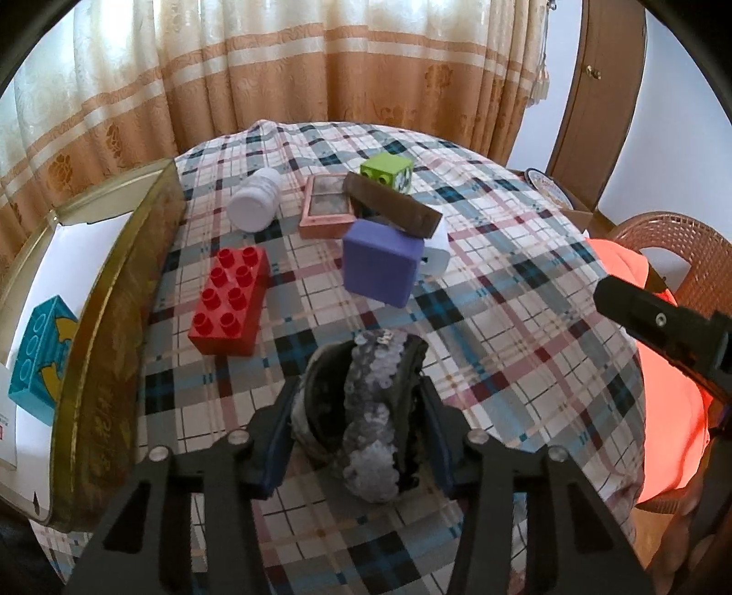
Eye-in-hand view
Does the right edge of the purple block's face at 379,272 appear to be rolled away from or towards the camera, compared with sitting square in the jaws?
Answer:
Towards.
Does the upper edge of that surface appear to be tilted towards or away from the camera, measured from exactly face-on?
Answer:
Towards.
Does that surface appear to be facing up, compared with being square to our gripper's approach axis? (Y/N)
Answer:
N
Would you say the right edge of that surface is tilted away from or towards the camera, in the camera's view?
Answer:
Towards.
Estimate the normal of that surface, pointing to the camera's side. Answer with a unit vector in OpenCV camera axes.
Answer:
(-0.35, 0.70, -0.62)
